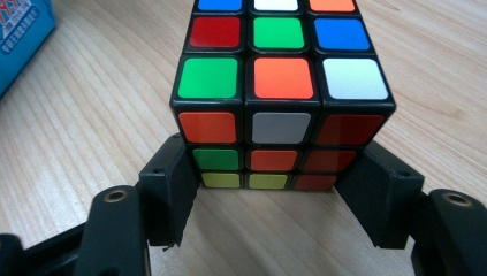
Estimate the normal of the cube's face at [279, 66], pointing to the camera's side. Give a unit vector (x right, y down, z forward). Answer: (0.00, -0.46, -0.89)
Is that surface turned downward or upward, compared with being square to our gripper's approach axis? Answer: Up.
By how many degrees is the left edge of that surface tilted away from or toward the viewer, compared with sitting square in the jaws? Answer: 1 deg away.
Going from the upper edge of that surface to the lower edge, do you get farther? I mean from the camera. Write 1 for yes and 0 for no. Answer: 0
